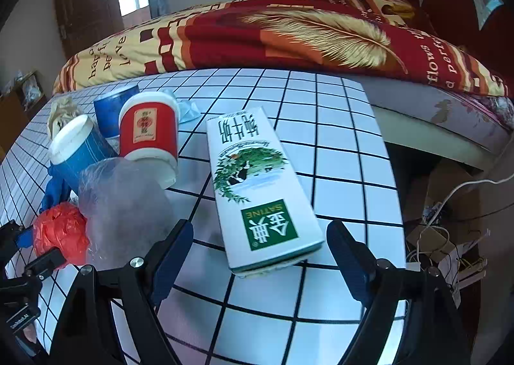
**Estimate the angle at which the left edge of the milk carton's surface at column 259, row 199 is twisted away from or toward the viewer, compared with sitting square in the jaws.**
away by 6 degrees

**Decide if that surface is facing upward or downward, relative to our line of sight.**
up

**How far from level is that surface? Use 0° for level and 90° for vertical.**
4 degrees

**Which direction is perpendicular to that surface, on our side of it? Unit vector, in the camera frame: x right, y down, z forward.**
x=-0.11, y=-0.54, z=-0.84

